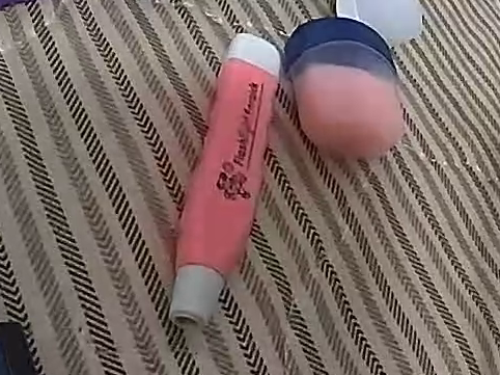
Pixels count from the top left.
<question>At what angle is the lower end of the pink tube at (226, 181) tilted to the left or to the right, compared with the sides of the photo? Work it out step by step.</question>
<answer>Ends: lower (184, 323); upper (257, 36)
Result: left by 14°</answer>
